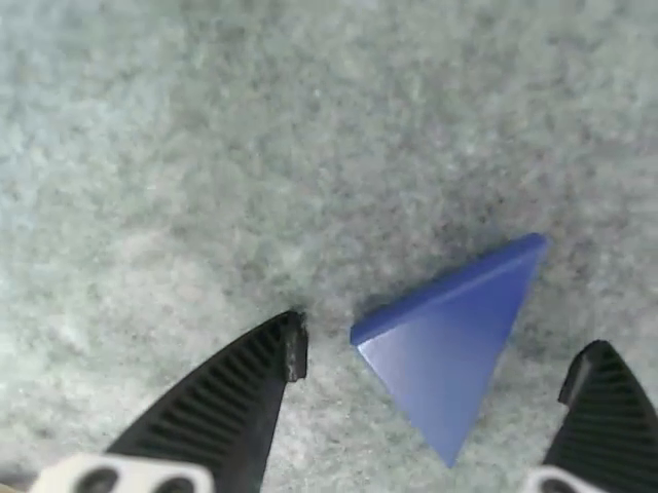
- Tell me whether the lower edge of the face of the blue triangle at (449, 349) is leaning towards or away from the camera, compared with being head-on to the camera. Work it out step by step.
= Normal (right, down, forward): (-0.05, 0.41, -0.91)
Result: Away.
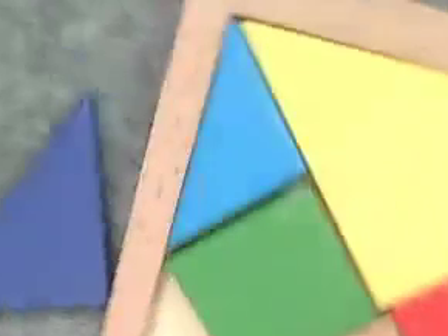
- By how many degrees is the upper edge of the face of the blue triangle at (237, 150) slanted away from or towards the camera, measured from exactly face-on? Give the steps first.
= Normal (right, down, forward): (-0.02, 0.15, -0.99)
Result: Towards by 7°.
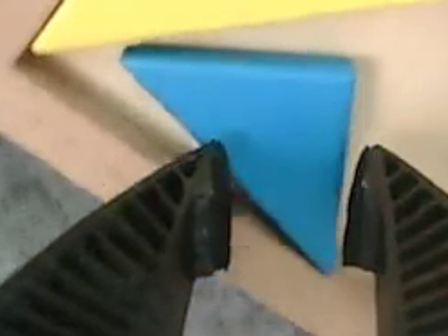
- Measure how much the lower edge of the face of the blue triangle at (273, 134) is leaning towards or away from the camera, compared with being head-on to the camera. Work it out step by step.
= Normal (right, down, forward): (-0.06, 0.44, -0.90)
Result: Away by 24°.
